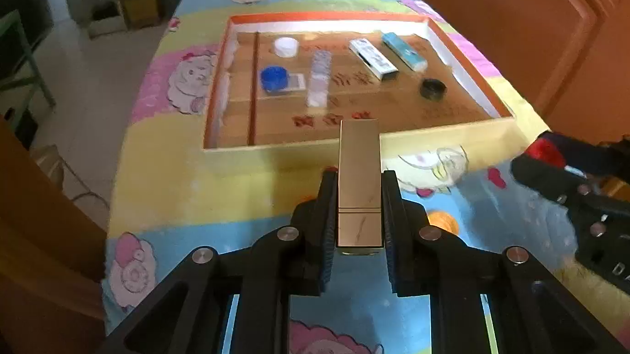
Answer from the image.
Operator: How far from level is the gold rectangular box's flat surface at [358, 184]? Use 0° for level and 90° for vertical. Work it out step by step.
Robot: Normal (right, down, forward): (-0.05, -0.40, -0.92)
Up: (0.02, -0.53, -0.85)
Result: 9 degrees.
